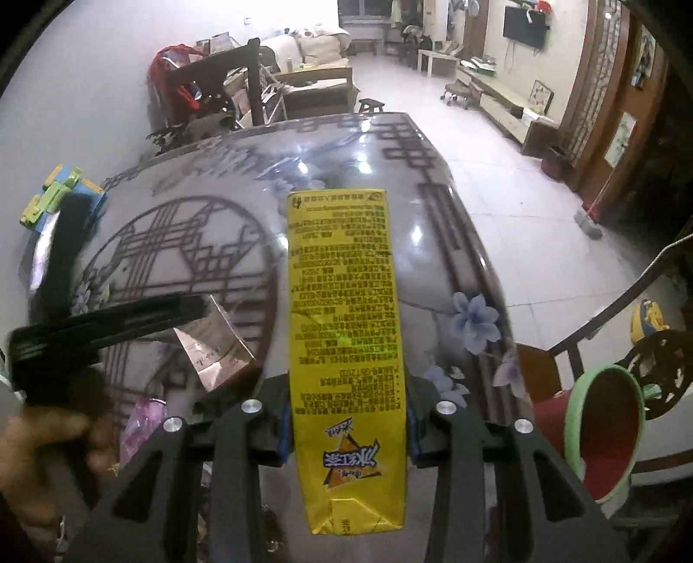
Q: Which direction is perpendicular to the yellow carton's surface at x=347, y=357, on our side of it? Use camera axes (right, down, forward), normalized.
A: (0.01, -0.26, -0.97)
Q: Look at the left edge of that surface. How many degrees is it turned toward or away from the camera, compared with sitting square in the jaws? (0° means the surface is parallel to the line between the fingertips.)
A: 0 degrees
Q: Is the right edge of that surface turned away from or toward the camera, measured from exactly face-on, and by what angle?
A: 0 degrees
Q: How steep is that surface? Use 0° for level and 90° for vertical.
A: 18 degrees
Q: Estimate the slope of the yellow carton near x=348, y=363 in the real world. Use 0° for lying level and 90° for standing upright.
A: 18 degrees
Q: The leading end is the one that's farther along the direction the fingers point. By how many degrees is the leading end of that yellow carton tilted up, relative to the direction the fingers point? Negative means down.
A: 62
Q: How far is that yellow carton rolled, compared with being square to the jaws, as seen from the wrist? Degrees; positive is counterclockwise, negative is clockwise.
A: 3
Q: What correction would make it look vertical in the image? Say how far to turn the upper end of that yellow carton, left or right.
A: Turn it right by 3 degrees
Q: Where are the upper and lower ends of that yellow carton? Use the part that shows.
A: x=340, y=189 and x=356, y=534
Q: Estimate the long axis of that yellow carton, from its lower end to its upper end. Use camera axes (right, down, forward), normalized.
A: (-0.05, -0.96, 0.26)
